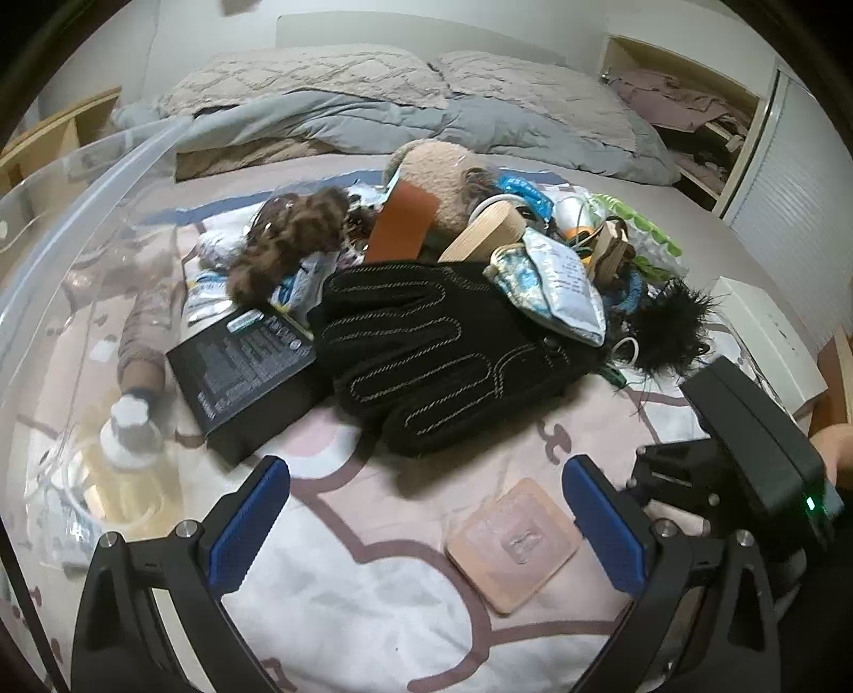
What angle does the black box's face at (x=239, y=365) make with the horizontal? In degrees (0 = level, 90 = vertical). 6 degrees.
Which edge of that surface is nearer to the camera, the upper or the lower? The lower edge.
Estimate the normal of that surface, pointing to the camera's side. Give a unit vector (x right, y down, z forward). [0.11, -0.71, -0.69]
